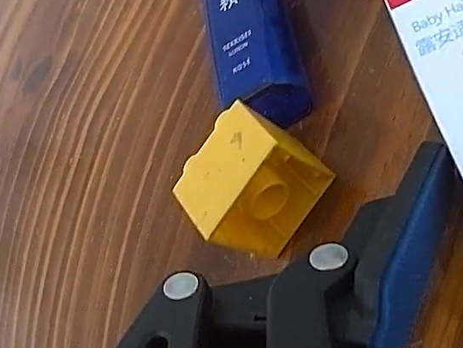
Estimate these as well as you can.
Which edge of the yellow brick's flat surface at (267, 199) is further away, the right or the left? The right edge
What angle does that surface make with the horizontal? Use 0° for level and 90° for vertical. 85°
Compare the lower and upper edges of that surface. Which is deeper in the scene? The lower edge
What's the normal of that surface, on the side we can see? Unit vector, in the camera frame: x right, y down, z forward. x=0.46, y=0.57, z=-0.68
